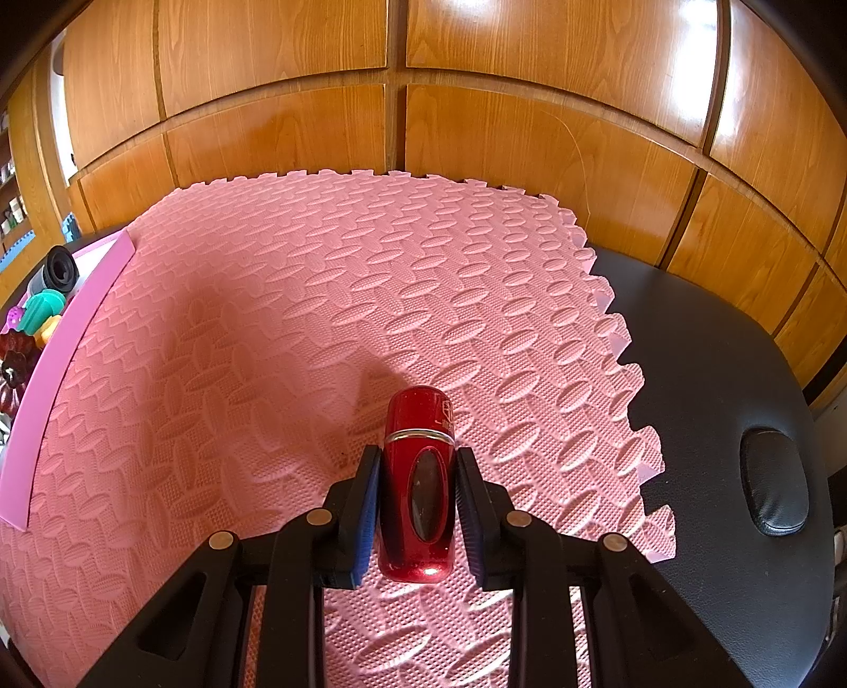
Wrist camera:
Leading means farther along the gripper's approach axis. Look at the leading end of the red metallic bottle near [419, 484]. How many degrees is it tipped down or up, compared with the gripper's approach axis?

Up by 42 deg.

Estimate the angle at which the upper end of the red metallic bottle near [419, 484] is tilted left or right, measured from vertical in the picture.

Right by 2 deg.

